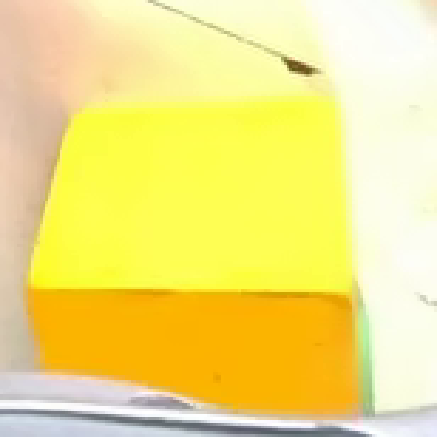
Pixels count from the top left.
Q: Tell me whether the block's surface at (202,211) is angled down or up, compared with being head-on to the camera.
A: up
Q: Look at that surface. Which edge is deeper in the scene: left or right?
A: the left edge
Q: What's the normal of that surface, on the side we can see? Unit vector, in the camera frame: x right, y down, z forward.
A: [-0.11, -0.75, -0.65]
